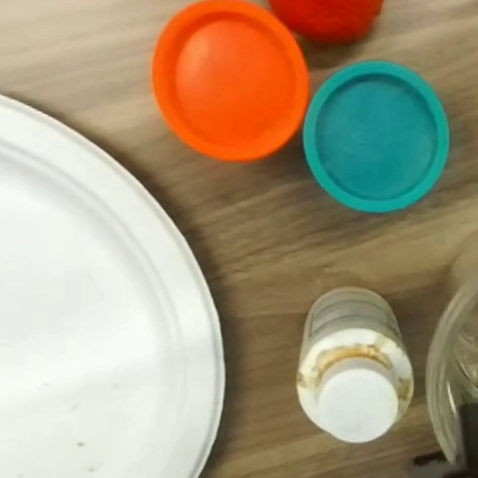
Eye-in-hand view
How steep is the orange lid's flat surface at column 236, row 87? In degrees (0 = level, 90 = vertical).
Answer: 4 degrees
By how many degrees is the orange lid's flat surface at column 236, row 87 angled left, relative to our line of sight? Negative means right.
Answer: 9
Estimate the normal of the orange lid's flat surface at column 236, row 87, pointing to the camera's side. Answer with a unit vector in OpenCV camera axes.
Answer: (-0.16, 0.10, -0.98)
